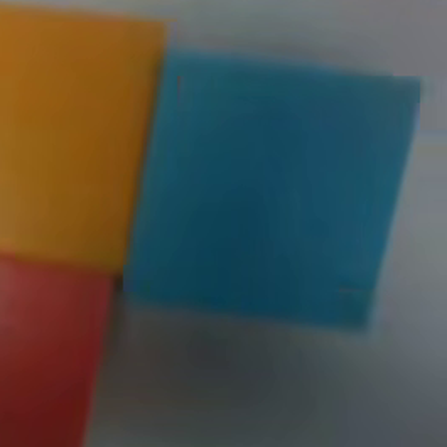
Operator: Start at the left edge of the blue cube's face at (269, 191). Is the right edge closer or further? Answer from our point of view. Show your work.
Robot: Normal (right, down, forward): (0.19, 0.04, -0.98)
Result: further
